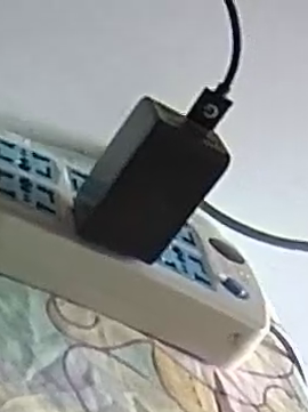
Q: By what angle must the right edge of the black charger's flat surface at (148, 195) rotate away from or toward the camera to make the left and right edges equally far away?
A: Turn it toward the camera by 6°.
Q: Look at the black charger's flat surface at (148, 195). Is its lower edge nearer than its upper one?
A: No.
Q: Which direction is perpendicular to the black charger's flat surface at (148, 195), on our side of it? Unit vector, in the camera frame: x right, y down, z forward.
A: [0.09, 0.45, -0.89]
